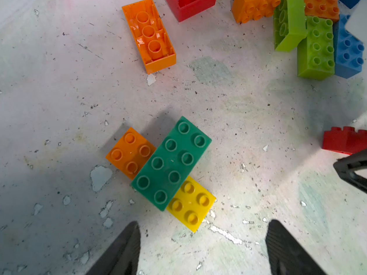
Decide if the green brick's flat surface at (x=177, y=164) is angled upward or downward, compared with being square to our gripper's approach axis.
Up

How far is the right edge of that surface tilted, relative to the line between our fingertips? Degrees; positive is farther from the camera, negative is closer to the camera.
7

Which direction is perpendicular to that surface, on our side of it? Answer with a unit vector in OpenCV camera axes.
[0.02, -0.11, -0.99]

